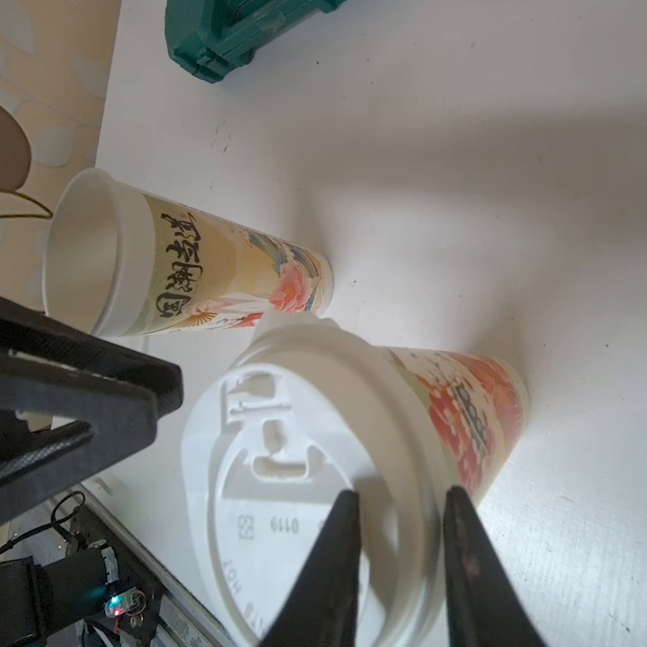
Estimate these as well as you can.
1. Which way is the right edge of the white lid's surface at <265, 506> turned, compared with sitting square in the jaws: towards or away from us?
Towards us.
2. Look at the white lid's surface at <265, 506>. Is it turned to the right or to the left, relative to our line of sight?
To the left.
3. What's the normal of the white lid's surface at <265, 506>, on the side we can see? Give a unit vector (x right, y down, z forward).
(-0.58, 0.02, -0.81)
